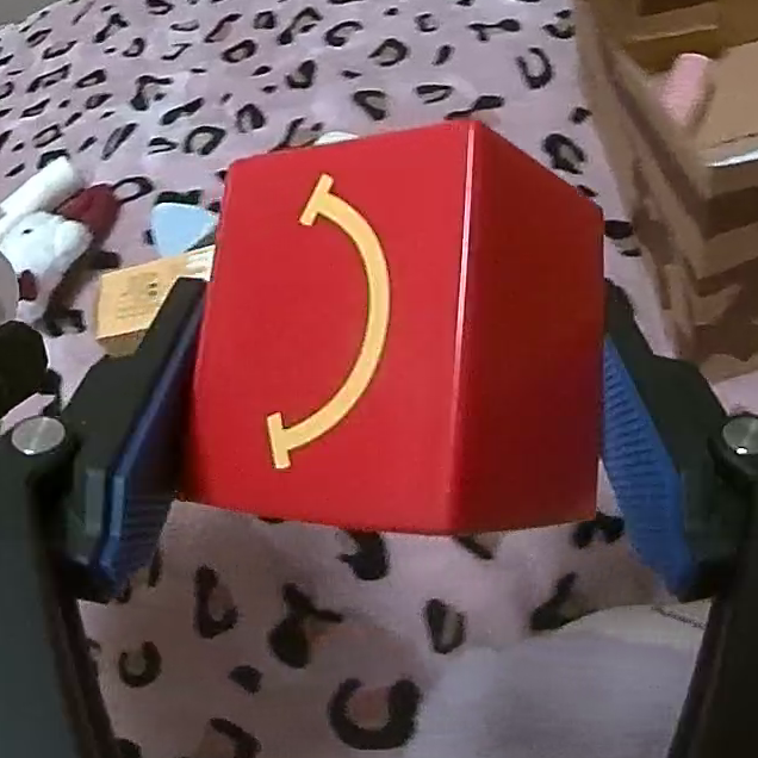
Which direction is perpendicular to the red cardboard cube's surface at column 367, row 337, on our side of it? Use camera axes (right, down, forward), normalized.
x=-0.49, y=-0.10, z=-0.87

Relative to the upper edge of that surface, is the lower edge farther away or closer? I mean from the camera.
closer

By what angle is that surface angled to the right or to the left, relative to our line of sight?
31 deg left

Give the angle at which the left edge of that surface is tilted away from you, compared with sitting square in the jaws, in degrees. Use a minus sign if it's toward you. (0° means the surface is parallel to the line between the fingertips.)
29

